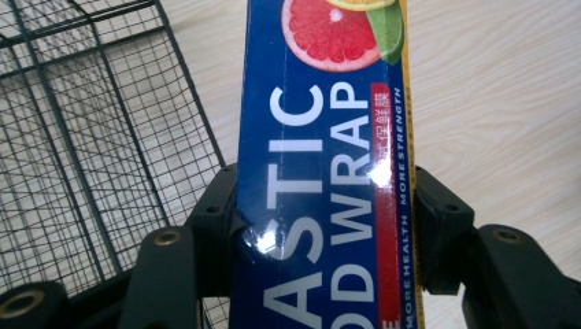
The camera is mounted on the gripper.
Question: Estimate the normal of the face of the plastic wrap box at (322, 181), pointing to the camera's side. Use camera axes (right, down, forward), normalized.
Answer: (-0.07, -0.20, -0.98)

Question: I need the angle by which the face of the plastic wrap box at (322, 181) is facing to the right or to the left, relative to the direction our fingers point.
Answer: 4° to the left

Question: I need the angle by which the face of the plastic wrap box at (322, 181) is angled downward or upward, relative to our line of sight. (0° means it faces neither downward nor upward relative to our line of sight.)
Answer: 8° upward

